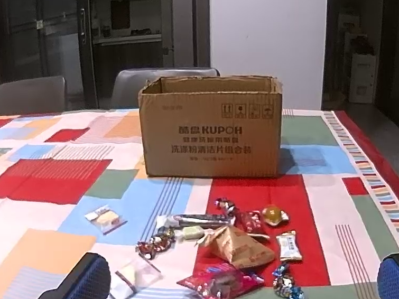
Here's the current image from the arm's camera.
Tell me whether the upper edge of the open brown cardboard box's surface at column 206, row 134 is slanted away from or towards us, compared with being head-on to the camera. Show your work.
Normal (right, down, forward): (-0.14, 0.42, -0.90)
Result: Towards us.
